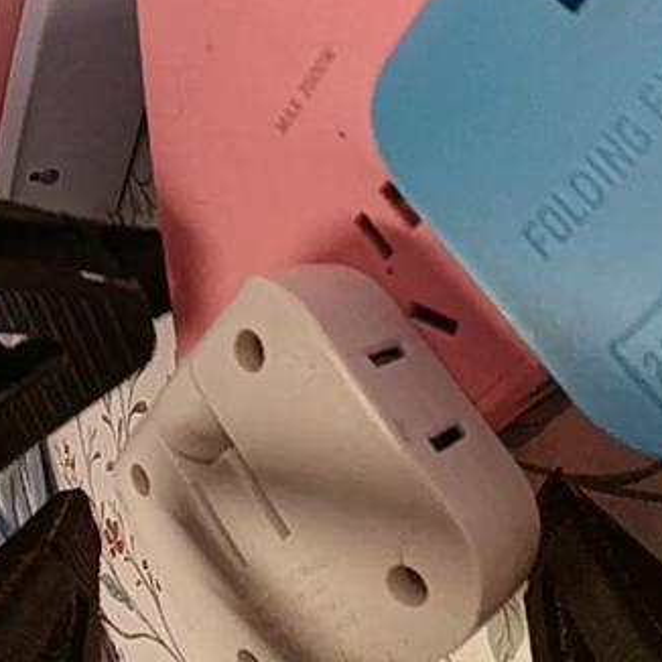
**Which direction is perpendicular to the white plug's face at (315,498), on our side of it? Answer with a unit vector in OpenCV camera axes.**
x=-0.65, y=0.17, z=-0.74

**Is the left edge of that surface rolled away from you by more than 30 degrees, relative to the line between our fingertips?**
Yep

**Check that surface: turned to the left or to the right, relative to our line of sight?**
To the left

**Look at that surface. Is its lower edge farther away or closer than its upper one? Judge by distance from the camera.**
Farther away

